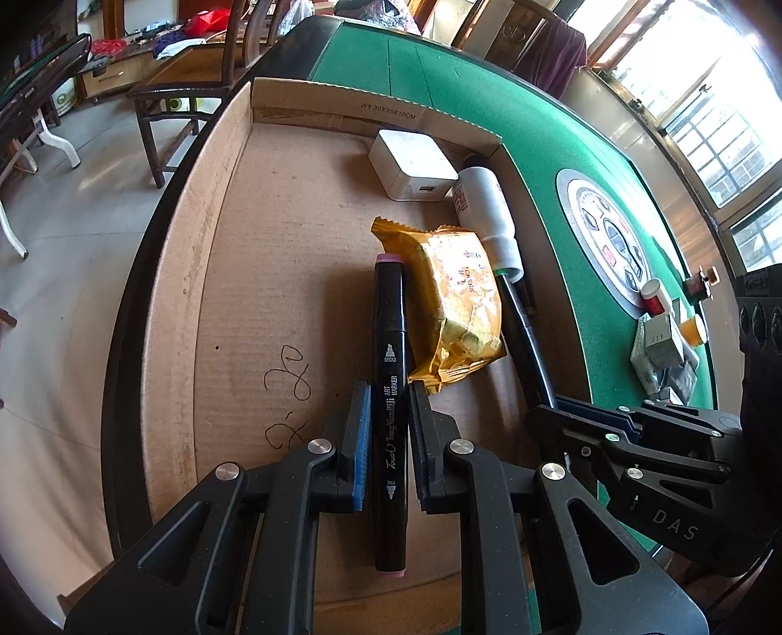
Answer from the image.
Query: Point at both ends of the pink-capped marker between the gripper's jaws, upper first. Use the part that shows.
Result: (389, 253) and (389, 571)
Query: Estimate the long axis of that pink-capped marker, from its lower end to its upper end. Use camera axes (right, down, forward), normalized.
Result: x=0.00, y=-0.96, z=0.29
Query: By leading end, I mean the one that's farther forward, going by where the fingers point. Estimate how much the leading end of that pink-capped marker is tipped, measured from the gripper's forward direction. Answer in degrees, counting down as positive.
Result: -59
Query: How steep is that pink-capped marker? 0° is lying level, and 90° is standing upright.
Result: 5°
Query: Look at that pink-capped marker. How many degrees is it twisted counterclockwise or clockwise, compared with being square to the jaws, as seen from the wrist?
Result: 0°
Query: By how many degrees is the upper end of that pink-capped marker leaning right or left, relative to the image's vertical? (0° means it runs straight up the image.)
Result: 0°
